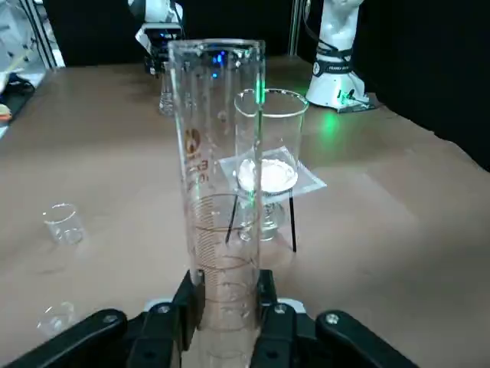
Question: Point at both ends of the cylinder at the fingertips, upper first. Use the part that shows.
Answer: [214, 39] and [235, 367]

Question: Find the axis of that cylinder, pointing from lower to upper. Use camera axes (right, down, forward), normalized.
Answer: (-0.03, -0.94, -0.35)

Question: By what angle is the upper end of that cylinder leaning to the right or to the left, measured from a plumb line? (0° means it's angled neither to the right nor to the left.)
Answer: 2 degrees left

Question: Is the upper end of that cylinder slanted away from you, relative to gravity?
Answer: yes

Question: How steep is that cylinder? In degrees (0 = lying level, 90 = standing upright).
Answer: 73 degrees

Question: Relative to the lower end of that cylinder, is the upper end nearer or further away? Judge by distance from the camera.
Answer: nearer

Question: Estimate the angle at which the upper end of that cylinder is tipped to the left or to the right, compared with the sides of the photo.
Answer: 4 degrees left

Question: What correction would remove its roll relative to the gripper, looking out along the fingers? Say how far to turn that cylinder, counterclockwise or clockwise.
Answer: turn it 1 degree CW

